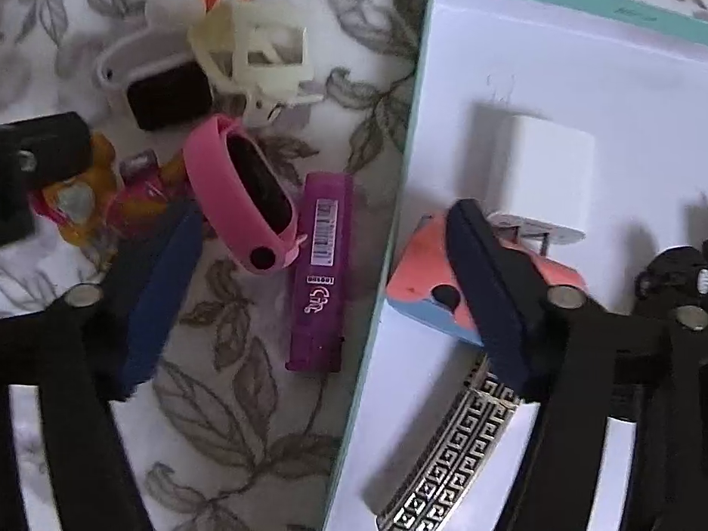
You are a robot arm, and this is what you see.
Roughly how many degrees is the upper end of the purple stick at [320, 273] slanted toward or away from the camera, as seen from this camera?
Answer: 7 degrees away from the camera.
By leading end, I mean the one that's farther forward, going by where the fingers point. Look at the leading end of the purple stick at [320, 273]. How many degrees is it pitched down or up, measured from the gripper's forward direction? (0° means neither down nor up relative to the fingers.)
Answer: 45 degrees up.
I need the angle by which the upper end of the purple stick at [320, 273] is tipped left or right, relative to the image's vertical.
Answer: 5 degrees right.
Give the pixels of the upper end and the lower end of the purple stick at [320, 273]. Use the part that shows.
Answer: [329, 171] and [312, 374]
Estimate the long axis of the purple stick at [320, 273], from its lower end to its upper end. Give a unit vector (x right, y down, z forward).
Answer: (0.06, -0.99, 0.13)
